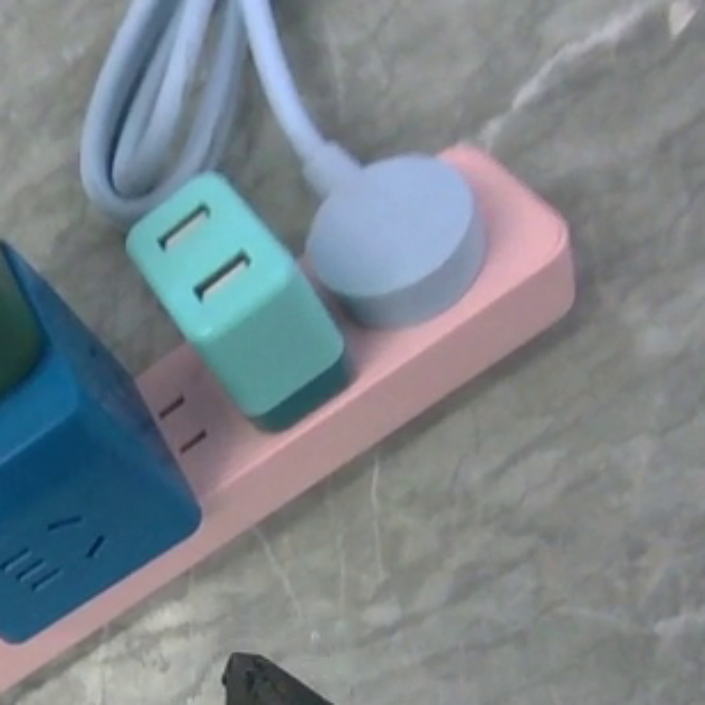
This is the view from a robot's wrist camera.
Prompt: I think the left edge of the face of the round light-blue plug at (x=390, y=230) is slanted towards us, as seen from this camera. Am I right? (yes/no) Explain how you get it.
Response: Normal (right, down, forward): (-0.26, -0.47, -0.84)
Result: No.

